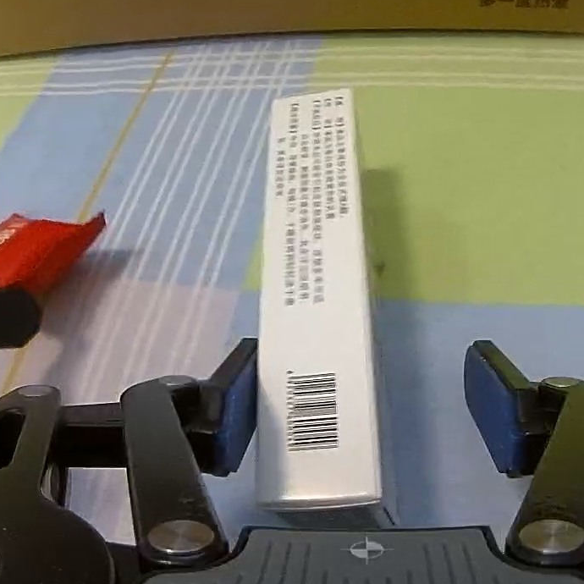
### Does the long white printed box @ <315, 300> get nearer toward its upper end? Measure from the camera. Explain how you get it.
Ends: upper <316, 88>; lower <318, 511>
Axis, lower to upper (right, down, forward): [0.02, -0.83, 0.55]
Result: nope

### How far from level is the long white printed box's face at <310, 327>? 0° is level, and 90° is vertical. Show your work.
Normal (right, down, forward): [-0.24, -0.54, -0.80]
Up: [-0.22, -0.48, -0.85]
Result: 5°

